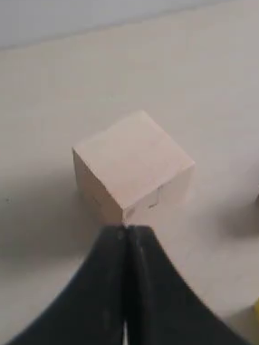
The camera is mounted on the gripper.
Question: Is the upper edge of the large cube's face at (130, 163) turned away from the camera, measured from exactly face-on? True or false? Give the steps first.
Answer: Normal (right, down, forward): (0.04, -0.57, -0.82)
Result: true

